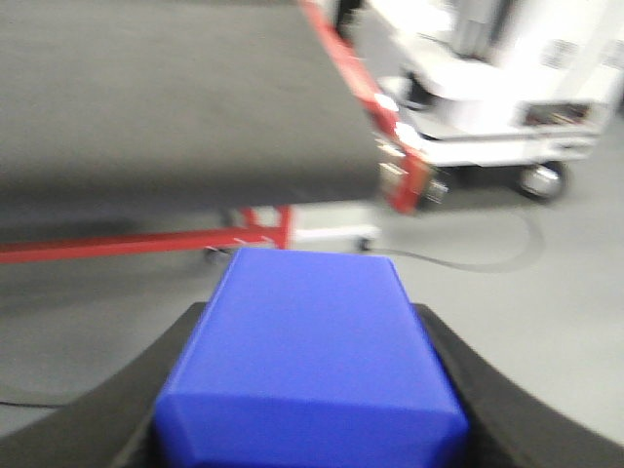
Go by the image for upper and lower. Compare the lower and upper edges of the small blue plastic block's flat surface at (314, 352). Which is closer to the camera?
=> lower
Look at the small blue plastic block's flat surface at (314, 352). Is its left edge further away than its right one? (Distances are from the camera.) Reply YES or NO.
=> NO
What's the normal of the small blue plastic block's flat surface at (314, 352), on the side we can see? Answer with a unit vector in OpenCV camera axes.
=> (0.09, -0.91, -0.40)
